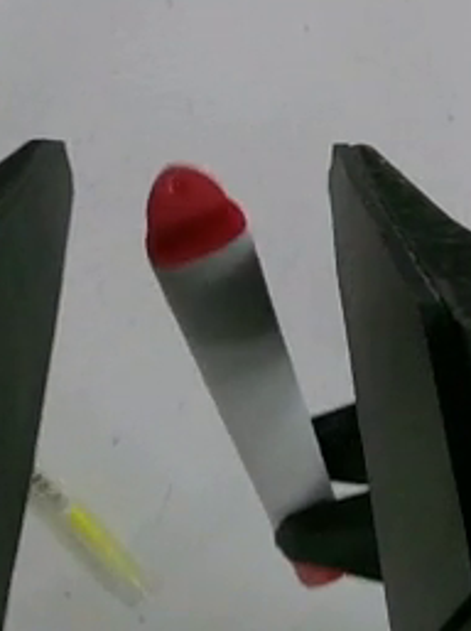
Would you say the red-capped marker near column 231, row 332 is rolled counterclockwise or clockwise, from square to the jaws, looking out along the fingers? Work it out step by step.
Ends: upper column 164, row 169; lower column 305, row 510
Axis, lower to upper (right, down, forward): [-0.22, -0.53, -0.82]
Fingers: [0.00, -0.91, 0.41]
Result: counterclockwise
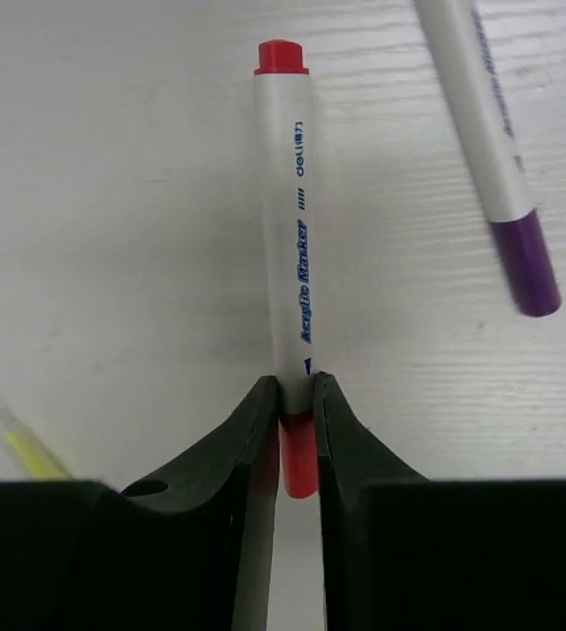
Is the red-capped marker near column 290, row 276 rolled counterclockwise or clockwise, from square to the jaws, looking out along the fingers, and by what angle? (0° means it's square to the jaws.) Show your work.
Ends: upper column 280, row 40; lower column 299, row 497
Axis, lower to upper (right, down, forward): [-0.05, -0.96, -0.26]
Fingers: [0.04, -0.76, 0.65]
Result: counterclockwise by 1 degree
